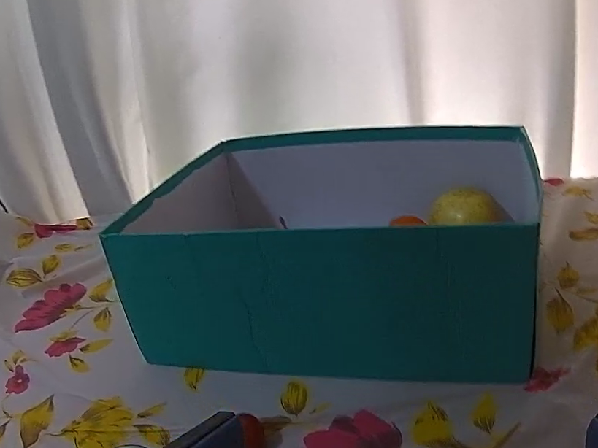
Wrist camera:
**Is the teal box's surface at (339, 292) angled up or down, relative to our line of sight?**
down

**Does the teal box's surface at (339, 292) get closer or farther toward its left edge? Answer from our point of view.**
farther

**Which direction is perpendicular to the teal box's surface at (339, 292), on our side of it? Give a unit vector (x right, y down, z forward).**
[-0.31, 0.43, -0.85]

